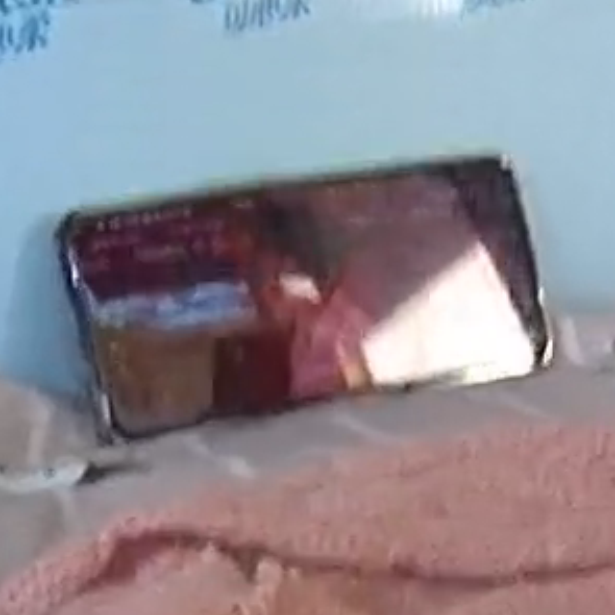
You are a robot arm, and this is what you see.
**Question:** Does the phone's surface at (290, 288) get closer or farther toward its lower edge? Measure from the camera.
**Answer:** Closer

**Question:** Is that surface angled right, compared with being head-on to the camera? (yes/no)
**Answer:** Yes

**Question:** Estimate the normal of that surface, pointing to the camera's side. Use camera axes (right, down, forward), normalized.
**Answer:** [0.40, -0.20, -0.89]

